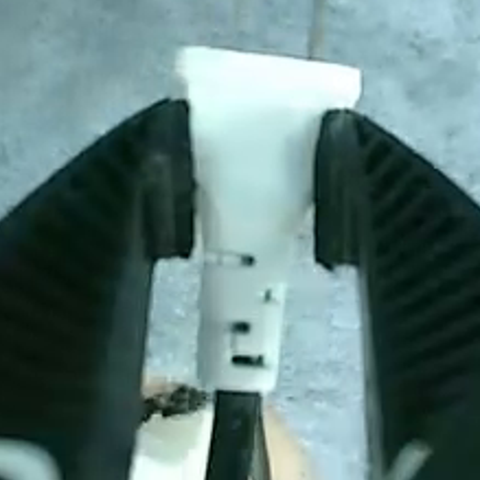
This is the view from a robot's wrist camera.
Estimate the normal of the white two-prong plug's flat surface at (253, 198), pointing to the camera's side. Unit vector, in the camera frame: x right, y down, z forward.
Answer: x=-0.01, y=0.20, z=-0.98
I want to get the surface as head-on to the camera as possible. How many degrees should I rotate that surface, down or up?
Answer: turn it 9° up
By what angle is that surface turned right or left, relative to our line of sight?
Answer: 0°
